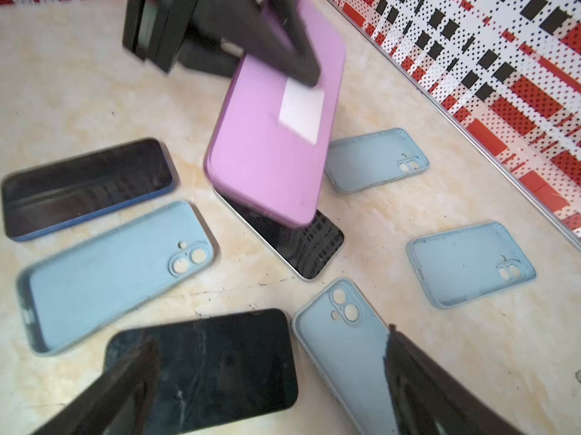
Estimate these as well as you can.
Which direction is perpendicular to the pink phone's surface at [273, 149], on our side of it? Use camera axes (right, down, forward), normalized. x=0.62, y=-0.13, z=-0.78
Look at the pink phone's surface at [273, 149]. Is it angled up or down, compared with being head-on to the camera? Up.
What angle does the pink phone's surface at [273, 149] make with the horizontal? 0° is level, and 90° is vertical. 30°.
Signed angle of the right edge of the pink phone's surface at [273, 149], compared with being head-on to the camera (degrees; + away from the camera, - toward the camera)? 36
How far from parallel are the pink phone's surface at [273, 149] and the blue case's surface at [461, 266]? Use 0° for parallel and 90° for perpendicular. 30°.
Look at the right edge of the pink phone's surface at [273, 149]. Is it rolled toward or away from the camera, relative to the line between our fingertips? Away.
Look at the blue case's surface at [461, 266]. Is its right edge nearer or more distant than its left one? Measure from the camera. More distant.
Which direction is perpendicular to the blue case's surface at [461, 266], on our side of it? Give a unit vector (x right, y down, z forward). x=0.22, y=-0.46, z=-0.86
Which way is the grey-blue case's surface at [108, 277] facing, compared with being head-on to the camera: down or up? Up.
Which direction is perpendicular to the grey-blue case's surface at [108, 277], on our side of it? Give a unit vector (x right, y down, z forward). x=0.23, y=-0.44, z=-0.87
